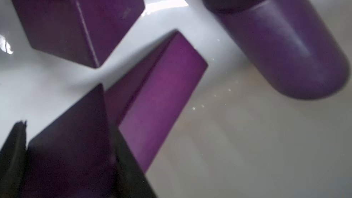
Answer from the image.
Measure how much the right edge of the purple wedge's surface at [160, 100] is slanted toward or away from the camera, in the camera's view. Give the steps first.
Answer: Normal (right, down, forward): (0.62, 0.32, -0.72)
Result: 37° away from the camera
